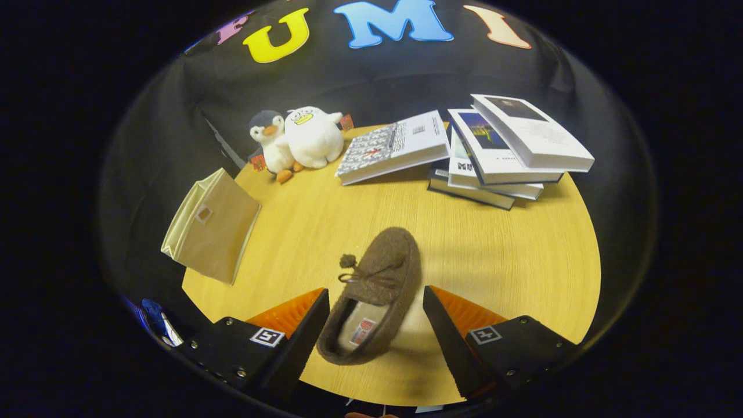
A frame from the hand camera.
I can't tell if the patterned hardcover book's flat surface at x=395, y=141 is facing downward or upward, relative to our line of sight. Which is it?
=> Upward.
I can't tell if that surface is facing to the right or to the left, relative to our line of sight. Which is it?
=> To the left.
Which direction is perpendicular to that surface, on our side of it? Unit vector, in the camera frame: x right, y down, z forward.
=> [-0.51, -0.56, -0.66]
